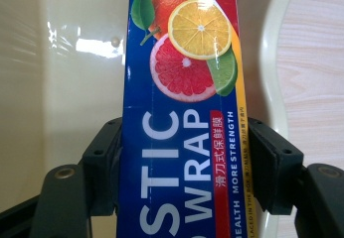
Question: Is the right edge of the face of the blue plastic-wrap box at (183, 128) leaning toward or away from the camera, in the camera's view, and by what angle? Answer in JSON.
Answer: {"direction": "away", "degrees": 7}

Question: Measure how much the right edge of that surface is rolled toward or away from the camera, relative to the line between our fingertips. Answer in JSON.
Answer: {"direction": "away", "degrees": 2}

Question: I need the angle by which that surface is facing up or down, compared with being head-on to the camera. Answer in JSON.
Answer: {"direction": "up", "degrees": 8}

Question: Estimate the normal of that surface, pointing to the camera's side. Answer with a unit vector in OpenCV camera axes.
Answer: [0.08, -0.18, -0.98]

